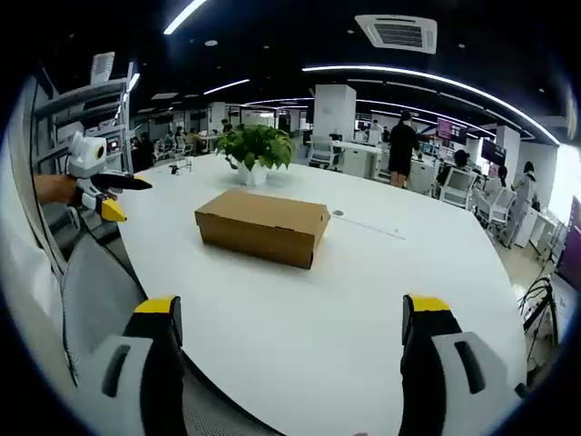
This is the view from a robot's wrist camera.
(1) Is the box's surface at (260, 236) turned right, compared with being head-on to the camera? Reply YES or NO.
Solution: NO
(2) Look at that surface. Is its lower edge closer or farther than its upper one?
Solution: farther
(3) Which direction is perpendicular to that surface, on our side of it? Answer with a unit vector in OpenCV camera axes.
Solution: [-0.30, 0.45, -0.84]
